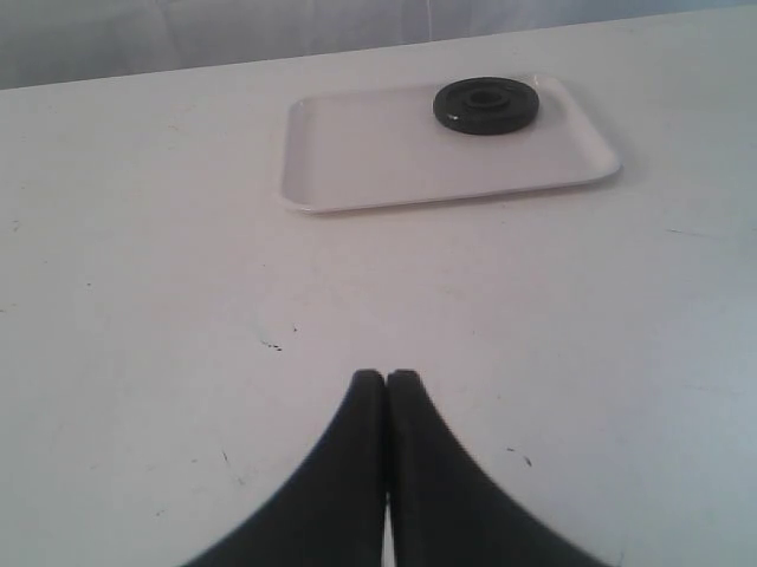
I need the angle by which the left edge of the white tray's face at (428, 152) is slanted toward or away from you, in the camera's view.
Away by 4 degrees.
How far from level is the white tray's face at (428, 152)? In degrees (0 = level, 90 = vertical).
0 degrees.
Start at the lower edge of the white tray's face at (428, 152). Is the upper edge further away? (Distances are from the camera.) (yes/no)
Yes.
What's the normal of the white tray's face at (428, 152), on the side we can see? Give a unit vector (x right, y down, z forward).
(-0.08, -0.73, -0.68)
